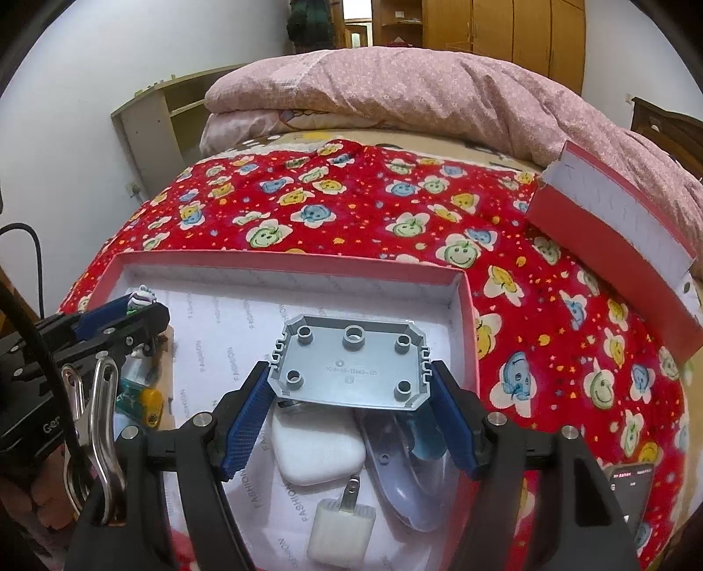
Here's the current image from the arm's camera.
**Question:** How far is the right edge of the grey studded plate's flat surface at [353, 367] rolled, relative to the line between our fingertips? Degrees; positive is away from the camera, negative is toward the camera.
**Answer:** 0

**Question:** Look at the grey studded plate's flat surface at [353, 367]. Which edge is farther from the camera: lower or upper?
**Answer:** The upper edge

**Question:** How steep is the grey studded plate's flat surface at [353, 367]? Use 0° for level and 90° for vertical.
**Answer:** 3°

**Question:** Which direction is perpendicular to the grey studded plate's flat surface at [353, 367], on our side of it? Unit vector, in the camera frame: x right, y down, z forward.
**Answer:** [0.01, -0.68, -0.73]

